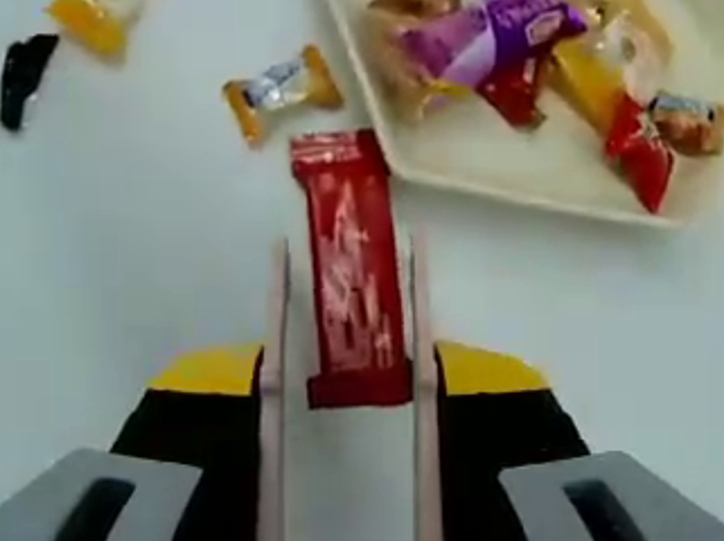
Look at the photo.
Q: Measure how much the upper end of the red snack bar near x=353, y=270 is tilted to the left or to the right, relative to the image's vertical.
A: 7 deg left.
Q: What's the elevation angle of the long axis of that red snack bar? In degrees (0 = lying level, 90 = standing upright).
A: 1 deg.
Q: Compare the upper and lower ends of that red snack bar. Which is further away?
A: Upper.
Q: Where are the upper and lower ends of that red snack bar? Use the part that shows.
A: x=336, y=132 and x=371, y=407
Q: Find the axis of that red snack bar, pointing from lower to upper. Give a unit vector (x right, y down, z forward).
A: (-0.13, -0.98, 0.15)
